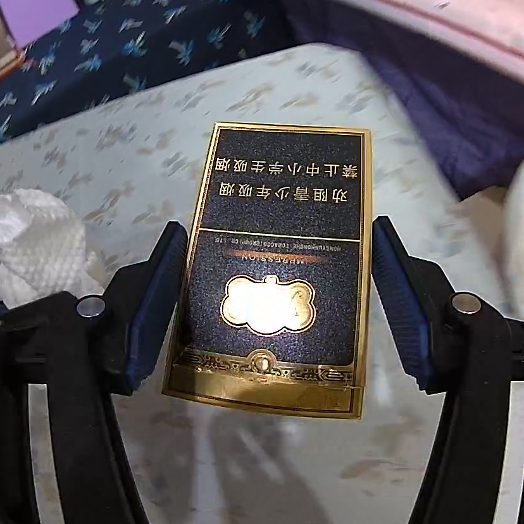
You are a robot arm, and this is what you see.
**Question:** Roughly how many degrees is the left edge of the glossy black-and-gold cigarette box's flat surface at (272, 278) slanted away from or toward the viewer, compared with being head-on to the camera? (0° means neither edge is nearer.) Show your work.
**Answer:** Normal (right, down, forward): x=-0.11, y=-0.19, z=-0.98
Result: 5 degrees away.

